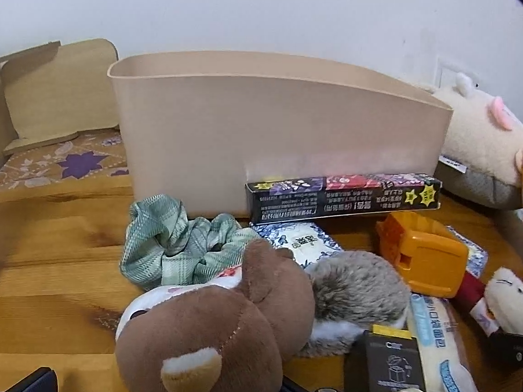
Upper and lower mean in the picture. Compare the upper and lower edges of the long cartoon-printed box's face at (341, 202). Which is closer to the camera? The upper edge
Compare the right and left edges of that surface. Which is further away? The right edge
